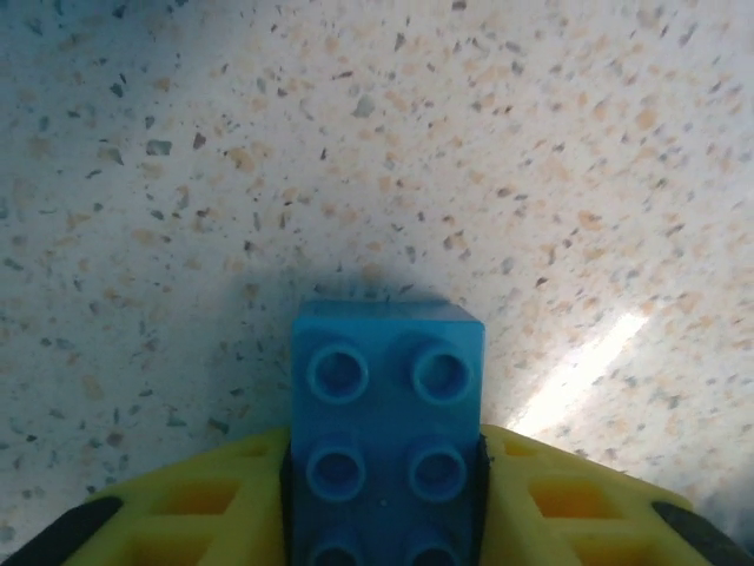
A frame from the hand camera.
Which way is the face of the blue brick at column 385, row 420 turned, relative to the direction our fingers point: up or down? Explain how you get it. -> Normal (right, down, forward): x=0.05, y=0.08, z=-1.00
Fingers: x=0.02, y=-0.46, z=0.89
Result: Up
